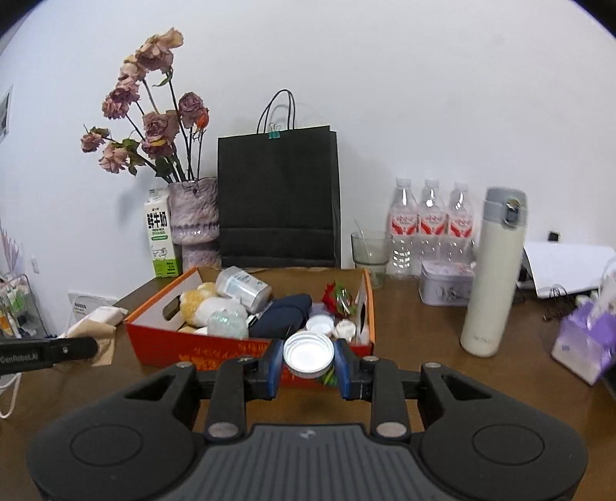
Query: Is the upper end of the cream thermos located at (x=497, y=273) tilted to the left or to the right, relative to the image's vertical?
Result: to the right
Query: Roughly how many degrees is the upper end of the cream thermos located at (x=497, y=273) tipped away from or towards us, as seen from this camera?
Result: towards us by 19°
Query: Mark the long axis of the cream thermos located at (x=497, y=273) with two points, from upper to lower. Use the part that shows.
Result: (x=508, y=187) and (x=476, y=356)
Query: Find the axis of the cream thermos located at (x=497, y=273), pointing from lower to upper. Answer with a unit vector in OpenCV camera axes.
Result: (-0.04, -0.96, -0.29)
